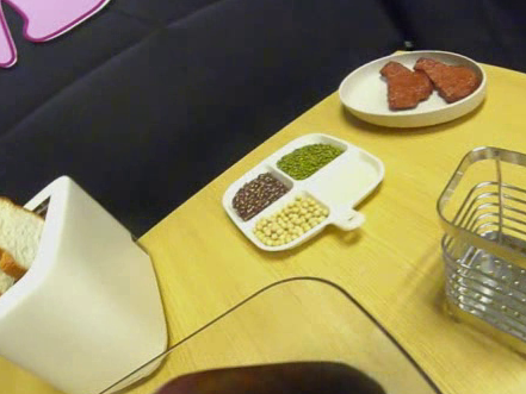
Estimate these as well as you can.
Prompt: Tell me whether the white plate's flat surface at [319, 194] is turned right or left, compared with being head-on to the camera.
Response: left

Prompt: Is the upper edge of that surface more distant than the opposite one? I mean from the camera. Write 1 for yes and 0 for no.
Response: 1

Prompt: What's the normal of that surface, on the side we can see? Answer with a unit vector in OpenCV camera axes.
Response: x=-0.48, y=-0.69, z=-0.54

